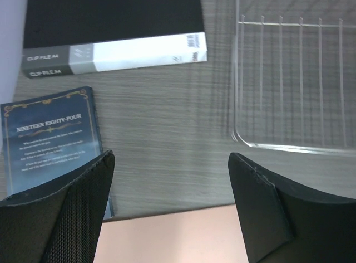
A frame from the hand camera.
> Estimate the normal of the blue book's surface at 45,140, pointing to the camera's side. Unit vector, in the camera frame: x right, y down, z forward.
x=-0.03, y=-0.19, z=-0.98
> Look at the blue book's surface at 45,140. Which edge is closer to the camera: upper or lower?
lower
